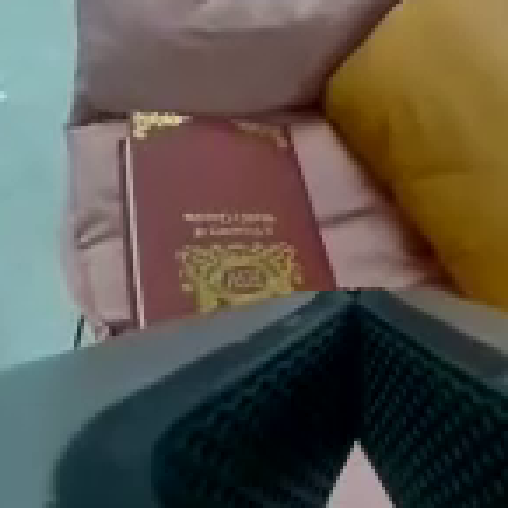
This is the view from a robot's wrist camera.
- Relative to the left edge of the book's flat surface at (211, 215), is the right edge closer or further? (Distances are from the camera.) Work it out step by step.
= Normal (right, down, forward): (0.32, -0.38, -0.87)
Result: Further.
